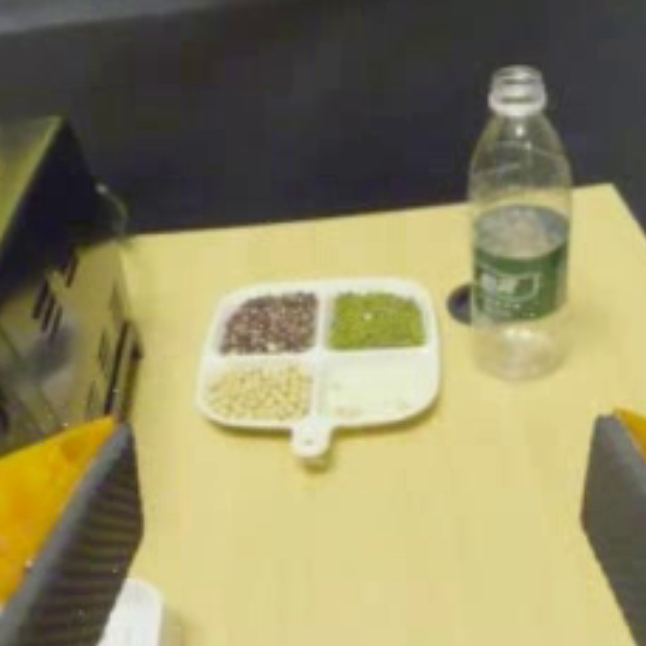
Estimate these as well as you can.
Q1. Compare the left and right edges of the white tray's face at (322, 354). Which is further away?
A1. The left edge

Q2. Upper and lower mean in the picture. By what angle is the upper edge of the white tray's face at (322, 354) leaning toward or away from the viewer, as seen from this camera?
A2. 46 degrees away from the viewer

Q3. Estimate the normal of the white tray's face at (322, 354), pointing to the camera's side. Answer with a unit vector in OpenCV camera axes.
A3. x=-0.11, y=-0.74, z=-0.67

